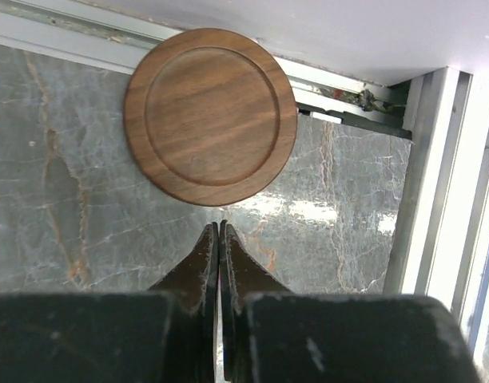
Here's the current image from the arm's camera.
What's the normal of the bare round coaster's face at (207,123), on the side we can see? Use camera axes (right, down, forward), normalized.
(0.25, 0.07, -0.96)

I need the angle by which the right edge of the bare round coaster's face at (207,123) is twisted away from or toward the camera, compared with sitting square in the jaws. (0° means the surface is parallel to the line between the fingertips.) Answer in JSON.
{"direction": "away", "degrees": 11}

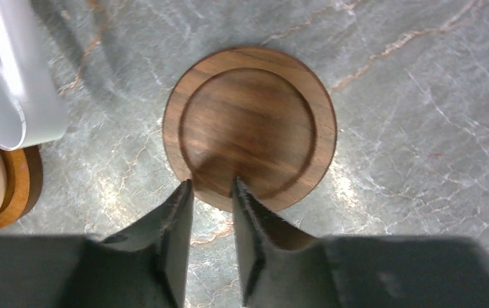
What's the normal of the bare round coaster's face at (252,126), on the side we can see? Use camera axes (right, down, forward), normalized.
(-0.10, 0.31, -0.94)

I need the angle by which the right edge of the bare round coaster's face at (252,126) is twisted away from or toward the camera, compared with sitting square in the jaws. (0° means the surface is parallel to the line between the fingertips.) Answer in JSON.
{"direction": "toward", "degrees": 11}

